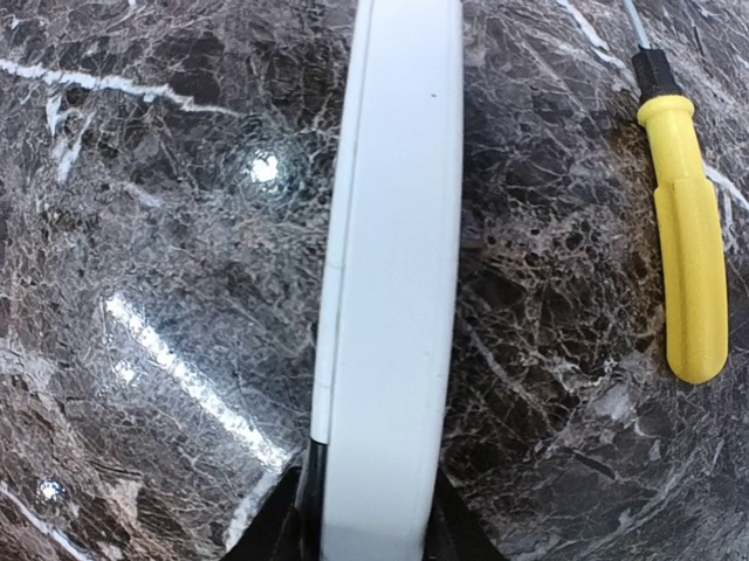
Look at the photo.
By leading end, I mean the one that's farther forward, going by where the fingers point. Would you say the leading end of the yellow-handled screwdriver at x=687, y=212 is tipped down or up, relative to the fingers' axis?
Up
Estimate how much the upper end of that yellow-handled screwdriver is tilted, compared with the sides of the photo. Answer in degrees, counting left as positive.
7
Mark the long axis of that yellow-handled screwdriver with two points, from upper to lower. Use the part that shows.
x=649, y=43 and x=689, y=383
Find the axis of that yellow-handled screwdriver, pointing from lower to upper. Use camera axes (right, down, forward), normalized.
[0.00, -1.00, 0.05]
